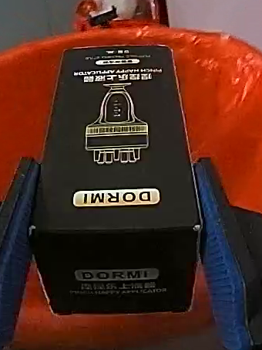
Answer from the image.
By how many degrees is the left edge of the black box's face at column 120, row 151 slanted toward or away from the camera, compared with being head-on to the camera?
Away by 4 degrees
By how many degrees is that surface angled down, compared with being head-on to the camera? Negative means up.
-48
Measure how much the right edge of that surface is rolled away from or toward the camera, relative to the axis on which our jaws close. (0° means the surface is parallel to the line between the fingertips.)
Toward by 3 degrees
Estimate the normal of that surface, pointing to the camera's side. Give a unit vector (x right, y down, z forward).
x=-0.03, y=-0.71, z=-0.70
